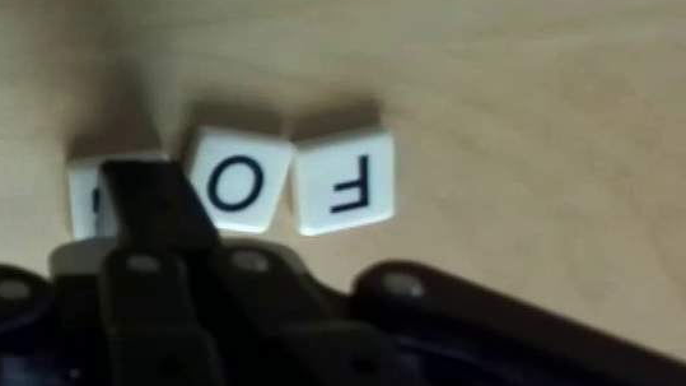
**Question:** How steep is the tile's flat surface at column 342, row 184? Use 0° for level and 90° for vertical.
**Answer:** 3 deg

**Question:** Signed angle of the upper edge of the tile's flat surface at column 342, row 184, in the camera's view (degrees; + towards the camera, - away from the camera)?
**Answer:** 26

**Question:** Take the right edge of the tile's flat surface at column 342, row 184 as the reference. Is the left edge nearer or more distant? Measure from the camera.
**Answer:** Nearer

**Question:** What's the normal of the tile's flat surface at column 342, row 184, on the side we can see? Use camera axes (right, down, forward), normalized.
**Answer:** [0.41, 0.41, -0.82]

